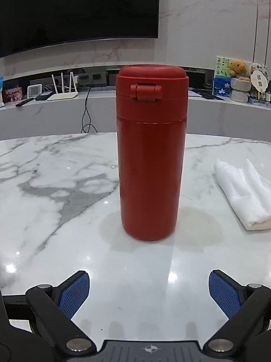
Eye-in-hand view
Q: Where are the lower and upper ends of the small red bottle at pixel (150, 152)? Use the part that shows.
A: (145, 240) and (157, 64)
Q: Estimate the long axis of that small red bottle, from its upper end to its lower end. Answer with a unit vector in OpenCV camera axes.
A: x=-0.02, y=0.85, z=0.53
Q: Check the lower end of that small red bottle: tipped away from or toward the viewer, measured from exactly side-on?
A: away
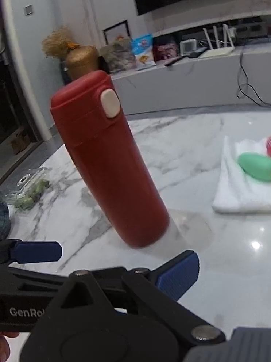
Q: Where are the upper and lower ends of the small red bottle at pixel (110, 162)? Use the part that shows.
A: (77, 79) and (154, 241)
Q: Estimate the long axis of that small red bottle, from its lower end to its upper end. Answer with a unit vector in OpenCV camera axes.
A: x=-0.40, y=-0.77, z=-0.50
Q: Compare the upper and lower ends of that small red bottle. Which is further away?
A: lower
